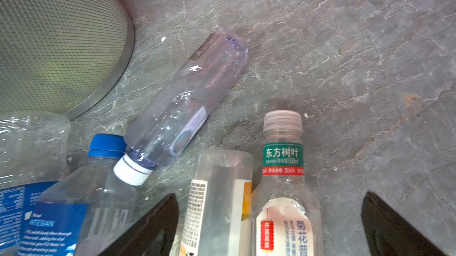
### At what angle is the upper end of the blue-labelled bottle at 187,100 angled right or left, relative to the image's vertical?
37° right

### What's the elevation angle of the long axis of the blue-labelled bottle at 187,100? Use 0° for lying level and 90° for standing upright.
1°

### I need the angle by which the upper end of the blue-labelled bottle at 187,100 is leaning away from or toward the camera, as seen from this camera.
0°

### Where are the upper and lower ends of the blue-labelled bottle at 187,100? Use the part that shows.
237,33 and 126,182

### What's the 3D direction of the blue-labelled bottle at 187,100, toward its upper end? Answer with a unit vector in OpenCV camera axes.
[0.57, -0.82, 0.00]

